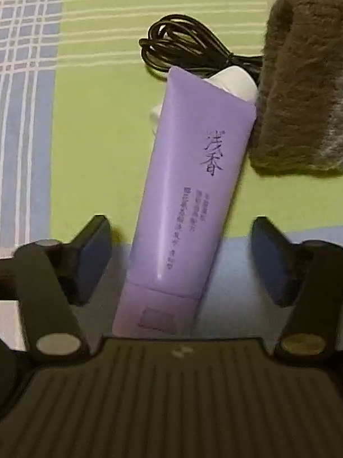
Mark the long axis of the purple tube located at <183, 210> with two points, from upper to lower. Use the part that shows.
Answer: <214, 76> and <150, 344>
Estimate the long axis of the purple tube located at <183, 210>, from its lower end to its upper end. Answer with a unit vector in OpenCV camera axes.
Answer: (0.24, -0.96, 0.12)
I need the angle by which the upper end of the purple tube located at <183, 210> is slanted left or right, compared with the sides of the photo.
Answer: right by 14°
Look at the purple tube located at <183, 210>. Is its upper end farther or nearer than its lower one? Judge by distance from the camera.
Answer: farther
